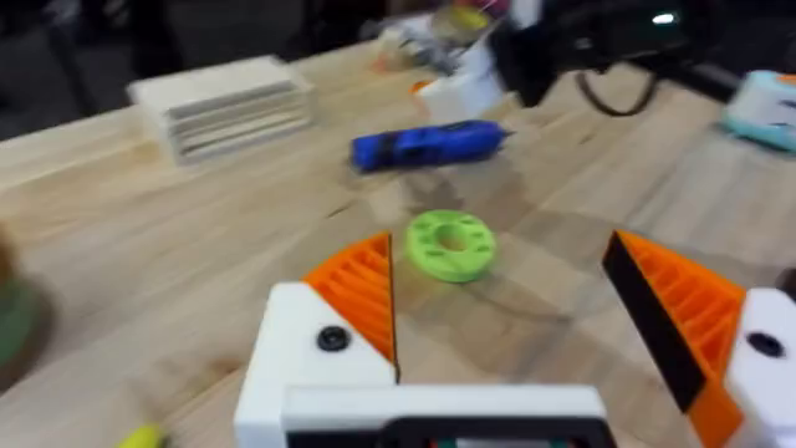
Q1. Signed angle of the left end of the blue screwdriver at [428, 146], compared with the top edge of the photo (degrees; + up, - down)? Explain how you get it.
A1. Ends: left [350, 154]; right [509, 138]
Result: -6

